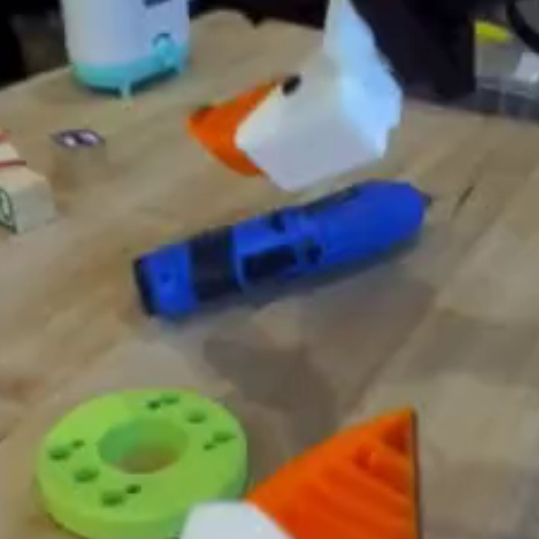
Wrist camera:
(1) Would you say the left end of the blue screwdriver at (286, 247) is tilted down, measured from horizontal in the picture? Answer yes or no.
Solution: yes
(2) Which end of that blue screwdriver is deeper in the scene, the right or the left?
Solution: the right end
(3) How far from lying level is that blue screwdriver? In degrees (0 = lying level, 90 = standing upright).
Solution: 3°
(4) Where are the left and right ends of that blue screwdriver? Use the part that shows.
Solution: (137, 292) and (430, 202)
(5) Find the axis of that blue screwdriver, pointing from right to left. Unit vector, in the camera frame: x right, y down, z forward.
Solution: (-0.86, 0.28, -0.43)
